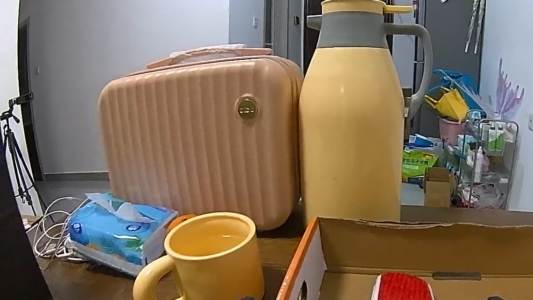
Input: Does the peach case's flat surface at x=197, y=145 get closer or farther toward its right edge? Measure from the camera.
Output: closer
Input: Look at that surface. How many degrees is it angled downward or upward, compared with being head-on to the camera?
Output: down by 16°
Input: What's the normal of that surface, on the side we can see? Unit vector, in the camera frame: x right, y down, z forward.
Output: (-0.28, 0.25, -0.93)
